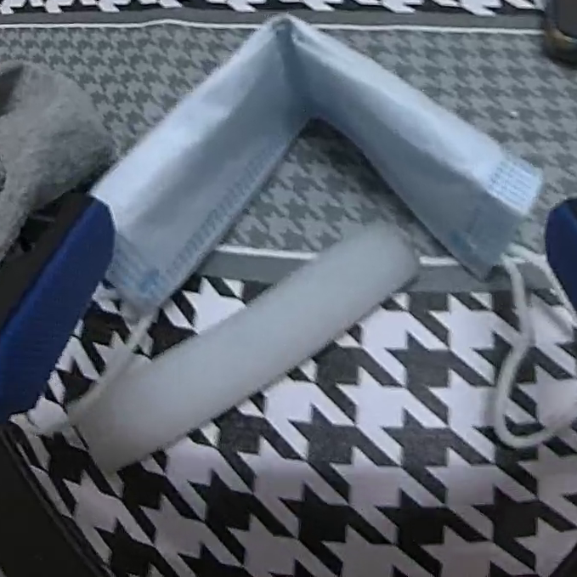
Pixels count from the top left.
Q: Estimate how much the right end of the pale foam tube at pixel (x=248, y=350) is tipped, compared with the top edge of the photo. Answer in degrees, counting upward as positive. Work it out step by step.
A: Ends: right (x=405, y=236); left (x=82, y=446)
Result: 33
